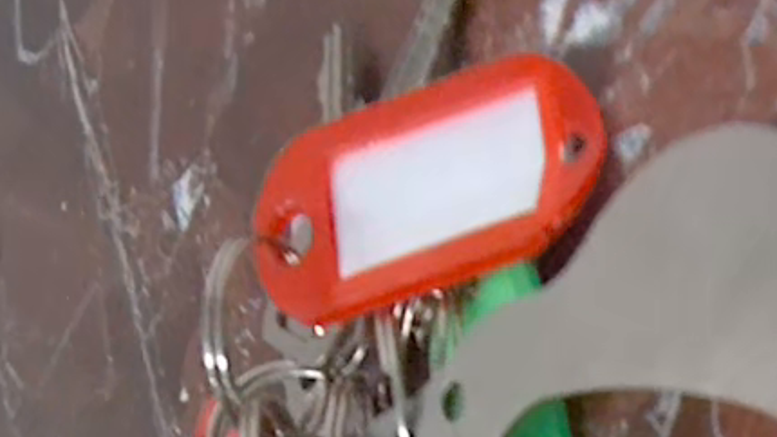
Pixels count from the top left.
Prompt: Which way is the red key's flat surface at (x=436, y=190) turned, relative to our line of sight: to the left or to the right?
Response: to the left

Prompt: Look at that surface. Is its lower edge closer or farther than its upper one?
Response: closer

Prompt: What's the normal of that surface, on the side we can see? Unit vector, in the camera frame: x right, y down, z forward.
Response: x=-0.62, y=-0.45, z=-0.64

